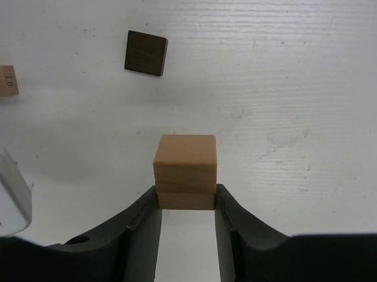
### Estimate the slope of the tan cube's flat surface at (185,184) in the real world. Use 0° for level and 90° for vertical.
6 deg.

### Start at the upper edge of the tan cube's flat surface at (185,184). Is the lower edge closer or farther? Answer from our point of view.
Farther.

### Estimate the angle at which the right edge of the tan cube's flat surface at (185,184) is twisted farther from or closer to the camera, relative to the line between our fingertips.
2 deg closer to the camera.

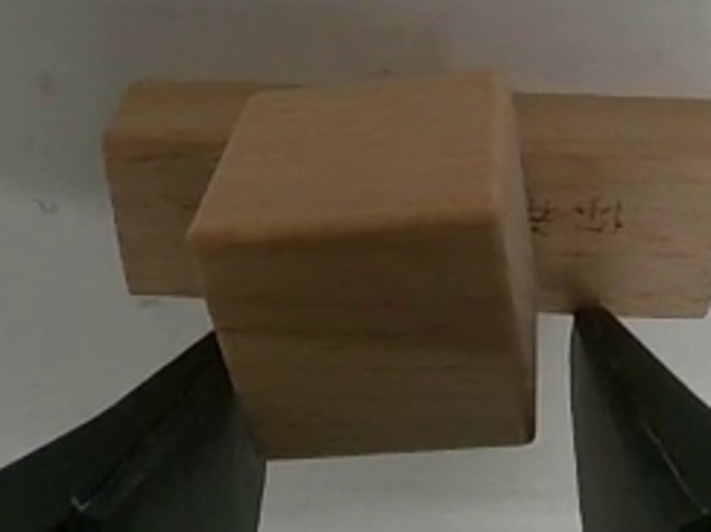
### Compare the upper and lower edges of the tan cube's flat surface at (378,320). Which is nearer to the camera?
The upper edge.

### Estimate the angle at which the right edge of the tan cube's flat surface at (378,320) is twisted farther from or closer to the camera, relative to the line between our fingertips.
2 deg closer to the camera.

